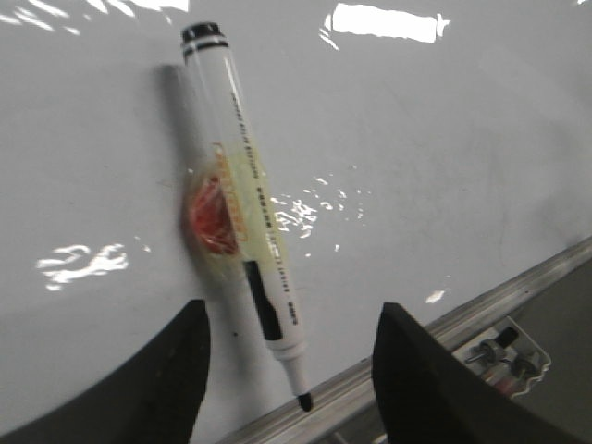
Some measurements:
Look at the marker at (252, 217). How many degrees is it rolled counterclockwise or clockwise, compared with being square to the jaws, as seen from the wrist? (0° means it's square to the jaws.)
counterclockwise by 18 degrees
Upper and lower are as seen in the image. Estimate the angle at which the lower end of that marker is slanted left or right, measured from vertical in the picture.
right by 16 degrees
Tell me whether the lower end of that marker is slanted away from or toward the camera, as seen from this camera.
away from the camera
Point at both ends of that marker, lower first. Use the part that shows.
(306, 411) and (196, 23)
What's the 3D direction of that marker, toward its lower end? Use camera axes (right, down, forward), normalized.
x=0.26, y=0.95, z=0.17
